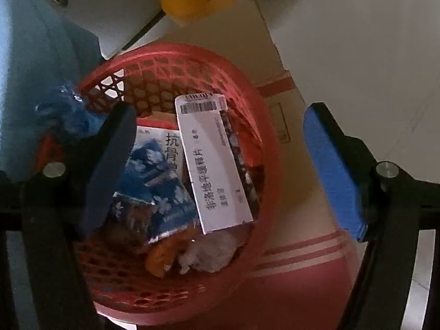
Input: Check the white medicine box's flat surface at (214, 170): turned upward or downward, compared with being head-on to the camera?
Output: up
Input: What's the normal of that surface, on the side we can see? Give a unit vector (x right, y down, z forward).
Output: (0.04, -0.34, -0.94)
